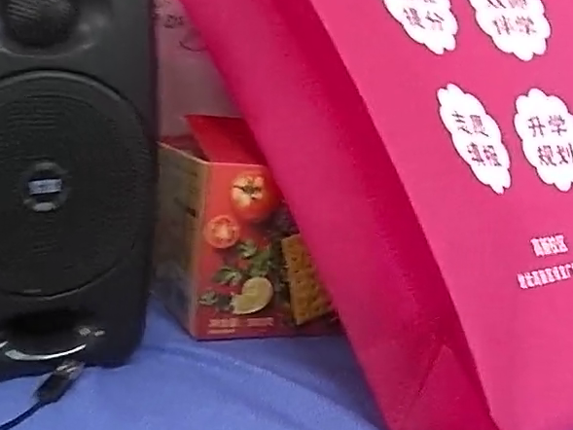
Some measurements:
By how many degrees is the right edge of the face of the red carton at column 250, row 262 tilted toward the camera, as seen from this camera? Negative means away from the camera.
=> -23
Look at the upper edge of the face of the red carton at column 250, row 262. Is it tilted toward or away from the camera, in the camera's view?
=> Toward.
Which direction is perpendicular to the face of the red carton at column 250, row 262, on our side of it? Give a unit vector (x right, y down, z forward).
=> x=0.41, y=0.25, z=-0.87
